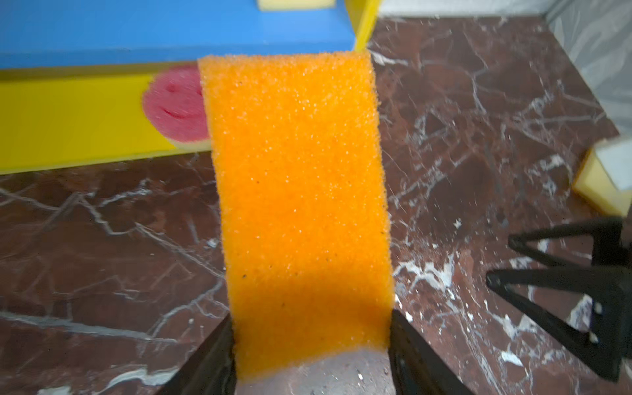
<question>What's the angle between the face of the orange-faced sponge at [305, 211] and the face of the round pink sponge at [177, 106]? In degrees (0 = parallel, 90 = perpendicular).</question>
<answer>16 degrees</answer>
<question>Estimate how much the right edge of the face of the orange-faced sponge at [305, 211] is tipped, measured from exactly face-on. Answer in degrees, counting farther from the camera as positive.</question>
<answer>4</answer>
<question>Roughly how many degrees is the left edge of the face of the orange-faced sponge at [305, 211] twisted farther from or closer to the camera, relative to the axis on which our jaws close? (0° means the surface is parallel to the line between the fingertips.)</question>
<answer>6 degrees closer to the camera</answer>
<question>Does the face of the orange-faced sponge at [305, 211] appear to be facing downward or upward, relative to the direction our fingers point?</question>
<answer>upward</answer>
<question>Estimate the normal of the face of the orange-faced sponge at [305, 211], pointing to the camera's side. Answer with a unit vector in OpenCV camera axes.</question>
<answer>x=0.12, y=-0.04, z=-0.99</answer>
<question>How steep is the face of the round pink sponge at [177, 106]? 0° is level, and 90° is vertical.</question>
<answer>2 degrees</answer>
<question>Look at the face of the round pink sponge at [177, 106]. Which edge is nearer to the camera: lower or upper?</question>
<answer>the lower edge</answer>
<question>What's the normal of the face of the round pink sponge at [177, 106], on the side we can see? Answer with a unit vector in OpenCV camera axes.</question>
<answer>x=0.15, y=-0.32, z=-0.94</answer>
